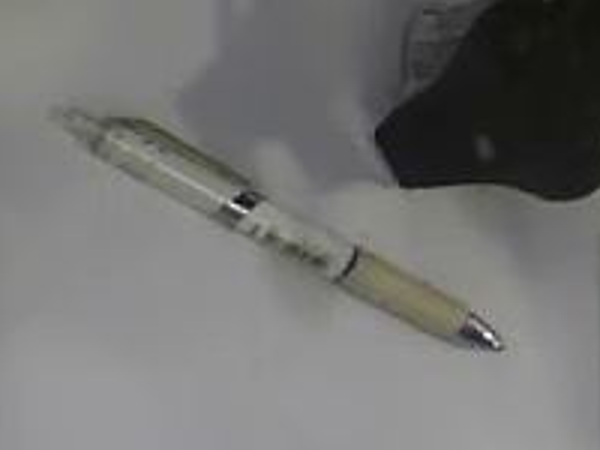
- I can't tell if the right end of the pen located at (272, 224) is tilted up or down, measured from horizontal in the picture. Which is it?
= Down.
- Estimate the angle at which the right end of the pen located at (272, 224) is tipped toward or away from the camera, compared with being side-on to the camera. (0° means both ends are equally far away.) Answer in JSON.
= {"direction": "away", "degrees": 12}
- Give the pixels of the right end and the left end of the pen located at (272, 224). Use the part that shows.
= (500, 351) and (57, 103)
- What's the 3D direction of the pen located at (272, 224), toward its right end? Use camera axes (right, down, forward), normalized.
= (0.83, 0.51, 0.22)
